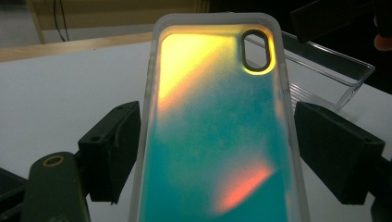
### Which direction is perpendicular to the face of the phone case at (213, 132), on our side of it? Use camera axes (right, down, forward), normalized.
x=-0.05, y=-0.32, z=-0.95

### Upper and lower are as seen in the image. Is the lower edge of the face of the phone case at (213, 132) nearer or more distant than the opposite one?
Nearer

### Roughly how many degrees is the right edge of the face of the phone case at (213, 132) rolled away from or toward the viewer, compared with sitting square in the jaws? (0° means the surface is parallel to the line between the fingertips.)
3 degrees toward

